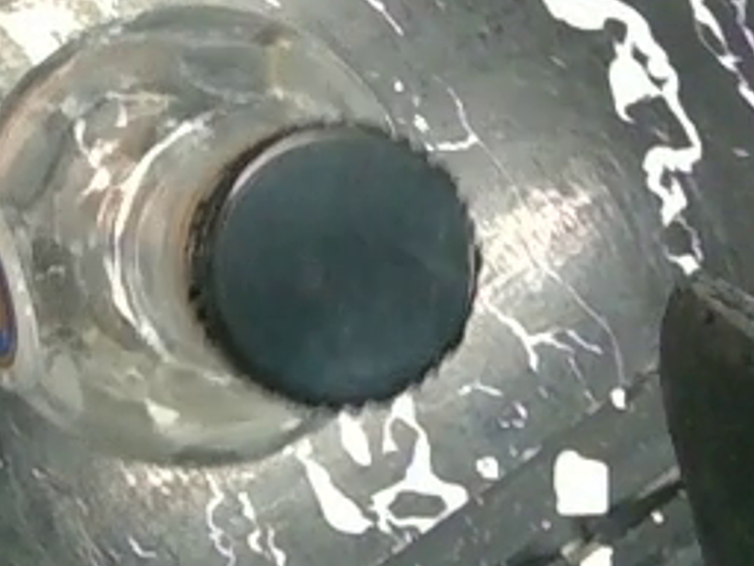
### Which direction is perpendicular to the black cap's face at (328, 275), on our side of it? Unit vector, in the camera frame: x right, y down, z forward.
[0.30, 0.04, -0.95]

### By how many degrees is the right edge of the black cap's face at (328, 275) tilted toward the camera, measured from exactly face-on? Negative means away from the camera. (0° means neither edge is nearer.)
-15

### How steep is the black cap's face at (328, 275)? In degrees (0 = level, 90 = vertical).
3 deg.

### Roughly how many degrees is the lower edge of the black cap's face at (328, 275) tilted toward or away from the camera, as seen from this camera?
Away by 2 deg.

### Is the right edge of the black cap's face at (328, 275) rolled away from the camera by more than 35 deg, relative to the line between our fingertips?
Nope.

